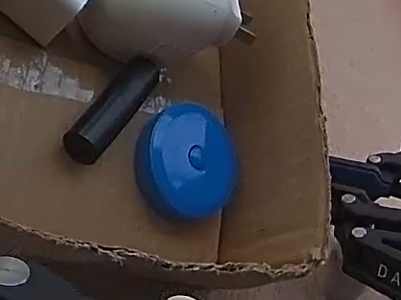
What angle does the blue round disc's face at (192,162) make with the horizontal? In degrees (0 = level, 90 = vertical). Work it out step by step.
Normal (right, down, forward): [0.61, -0.27, -0.74]
Up: [0.64, -0.29, -0.71]
Result: 2°
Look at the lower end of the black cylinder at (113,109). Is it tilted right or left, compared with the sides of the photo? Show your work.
Ends: lower (71,158); upper (152,60)
Result: Left
